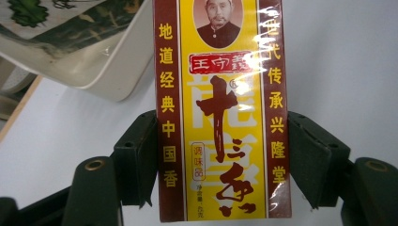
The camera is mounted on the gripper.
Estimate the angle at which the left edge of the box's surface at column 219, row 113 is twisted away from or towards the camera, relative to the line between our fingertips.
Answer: Away from the camera by 1 degree
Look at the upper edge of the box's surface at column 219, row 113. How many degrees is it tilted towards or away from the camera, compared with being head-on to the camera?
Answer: 0 degrees
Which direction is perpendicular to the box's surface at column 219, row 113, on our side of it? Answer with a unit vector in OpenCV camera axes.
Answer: (-0.02, 0.00, -1.00)
